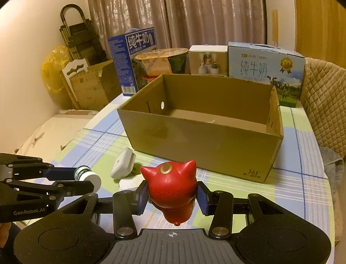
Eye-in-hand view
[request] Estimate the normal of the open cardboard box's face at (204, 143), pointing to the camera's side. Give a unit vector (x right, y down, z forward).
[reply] x=-0.42, y=0.63, z=-0.65
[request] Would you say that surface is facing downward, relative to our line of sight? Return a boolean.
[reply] true
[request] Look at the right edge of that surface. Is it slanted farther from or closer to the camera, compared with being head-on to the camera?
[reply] closer to the camera
